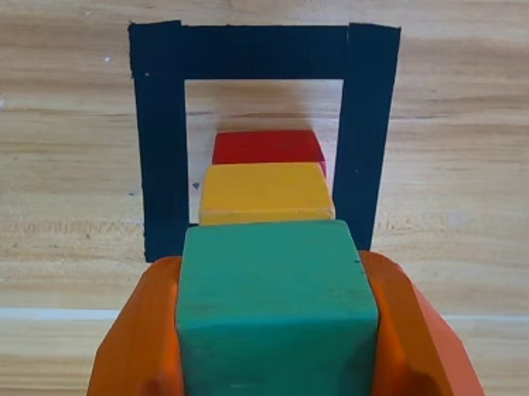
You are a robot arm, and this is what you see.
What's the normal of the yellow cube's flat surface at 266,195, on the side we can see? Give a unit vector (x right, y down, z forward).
x=0.02, y=-0.88, z=-0.48

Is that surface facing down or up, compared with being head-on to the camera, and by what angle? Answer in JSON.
{"direction": "up", "degrees": 62}

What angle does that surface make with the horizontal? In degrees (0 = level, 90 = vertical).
84 degrees

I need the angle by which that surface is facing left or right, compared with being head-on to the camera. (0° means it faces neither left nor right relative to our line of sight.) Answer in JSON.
{"direction": "right", "degrees": 2}

